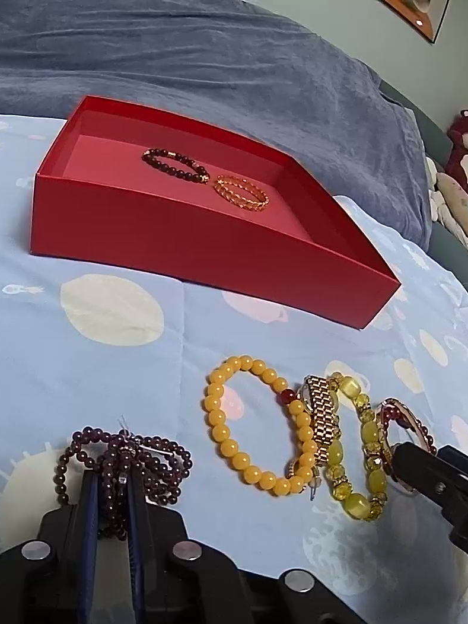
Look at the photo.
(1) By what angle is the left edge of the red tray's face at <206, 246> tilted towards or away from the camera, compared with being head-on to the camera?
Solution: Towards the camera by 10°.
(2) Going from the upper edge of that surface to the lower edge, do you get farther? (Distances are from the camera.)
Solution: Yes.
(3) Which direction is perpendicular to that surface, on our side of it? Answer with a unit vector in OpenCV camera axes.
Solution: x=0.17, y=0.71, z=-0.68
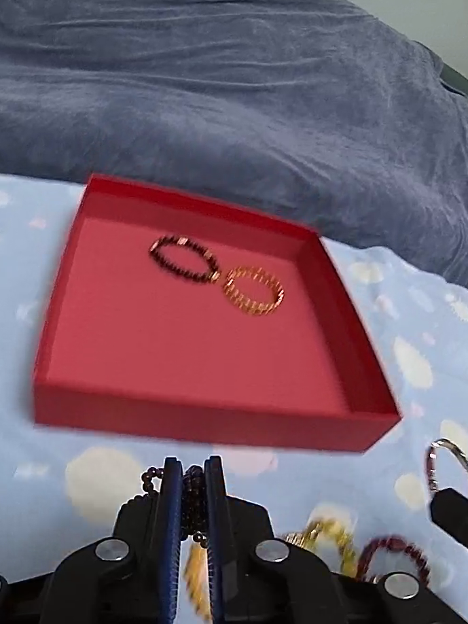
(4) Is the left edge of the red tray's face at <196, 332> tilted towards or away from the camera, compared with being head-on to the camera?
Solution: Towards the camera.
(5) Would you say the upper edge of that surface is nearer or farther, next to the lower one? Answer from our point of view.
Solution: Farther.
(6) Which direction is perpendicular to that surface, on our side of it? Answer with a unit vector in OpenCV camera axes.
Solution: x=0.36, y=-0.70, z=-0.62
